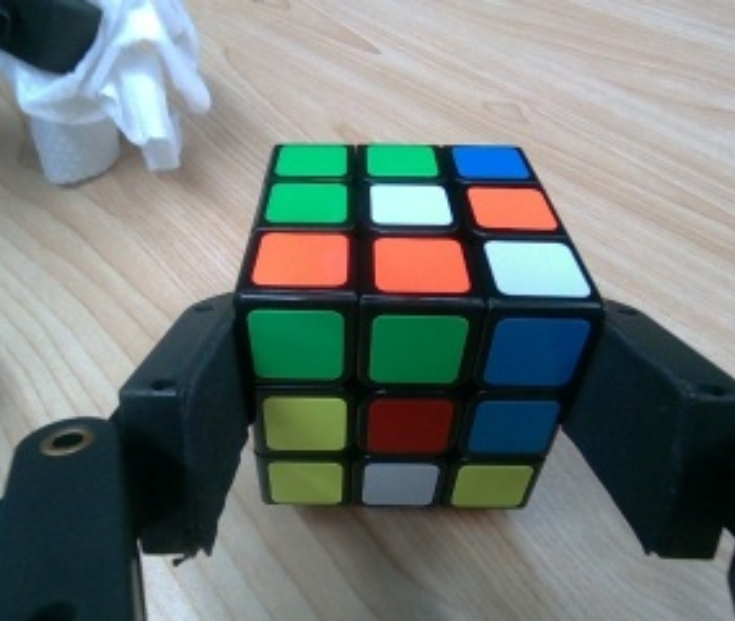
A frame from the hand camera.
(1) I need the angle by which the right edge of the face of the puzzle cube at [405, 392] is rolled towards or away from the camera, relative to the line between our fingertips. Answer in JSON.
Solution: {"direction": "towards", "degrees": 1}
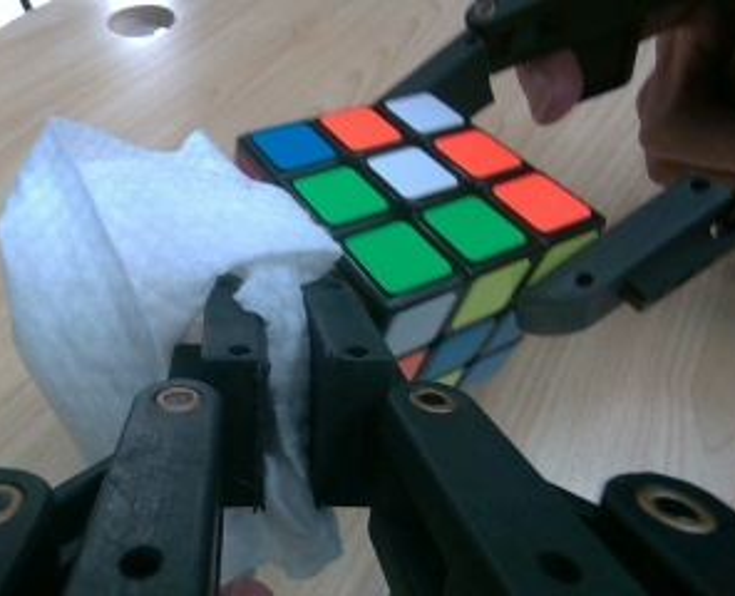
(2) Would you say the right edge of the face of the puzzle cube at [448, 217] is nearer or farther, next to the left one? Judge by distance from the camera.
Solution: Farther.
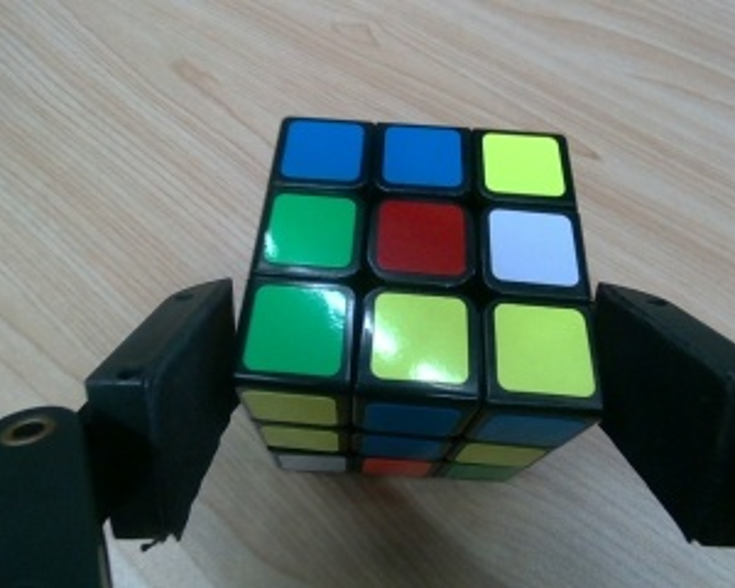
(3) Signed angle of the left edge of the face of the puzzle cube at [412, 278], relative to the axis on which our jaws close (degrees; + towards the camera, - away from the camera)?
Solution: 0
